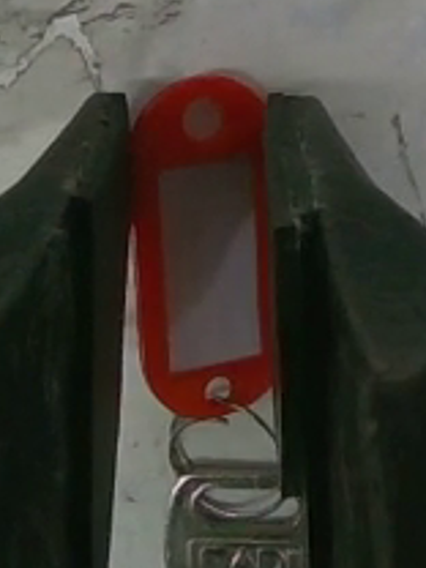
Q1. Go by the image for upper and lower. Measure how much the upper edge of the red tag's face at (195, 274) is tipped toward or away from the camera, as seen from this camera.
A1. 20° toward

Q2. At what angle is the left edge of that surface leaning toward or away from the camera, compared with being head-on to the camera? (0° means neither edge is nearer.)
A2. 8° away

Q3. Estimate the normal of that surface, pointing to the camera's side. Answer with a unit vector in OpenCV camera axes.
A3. (-0.11, 0.34, -0.93)

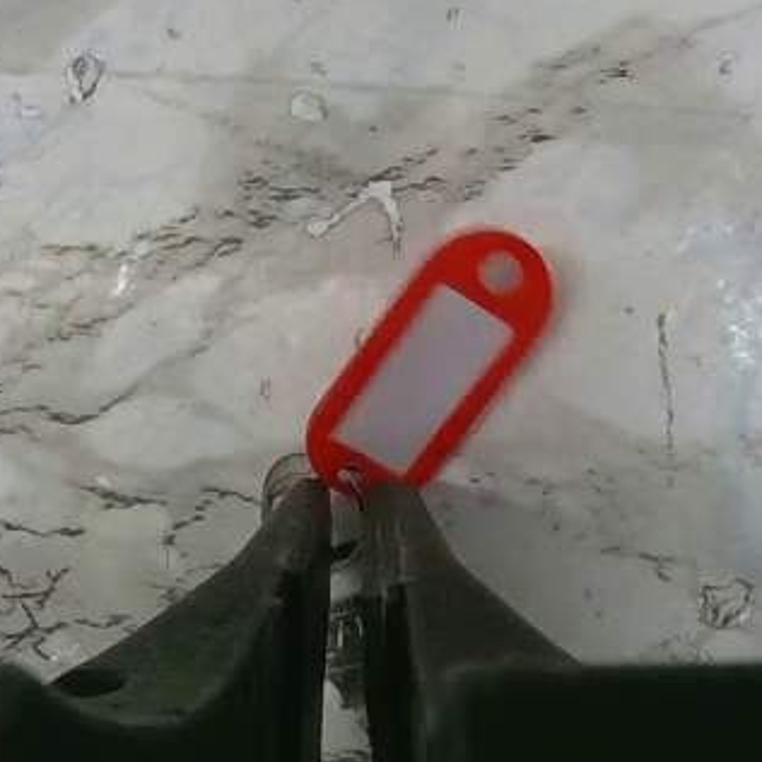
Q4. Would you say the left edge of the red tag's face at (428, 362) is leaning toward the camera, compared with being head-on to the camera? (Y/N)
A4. N

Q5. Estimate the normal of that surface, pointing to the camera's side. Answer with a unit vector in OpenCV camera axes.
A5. (-0.20, 0.00, -0.98)

